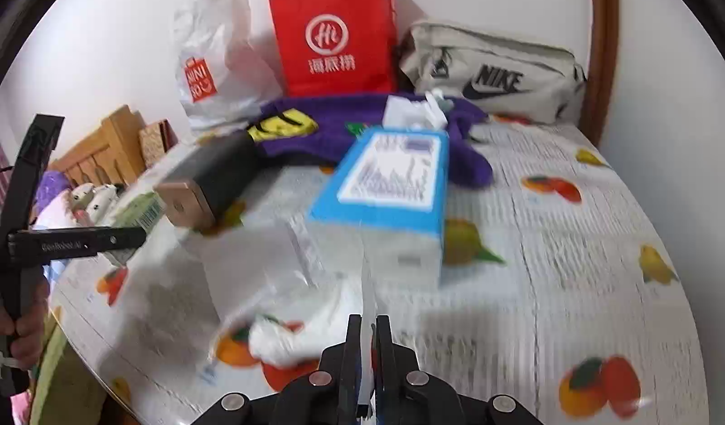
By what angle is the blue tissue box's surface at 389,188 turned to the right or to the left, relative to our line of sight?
4° left
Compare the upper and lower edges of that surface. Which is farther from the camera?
upper
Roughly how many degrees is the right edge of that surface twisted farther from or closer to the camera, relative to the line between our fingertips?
6° closer
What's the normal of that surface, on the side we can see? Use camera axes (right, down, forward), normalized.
(-0.11, -0.77, -0.63)
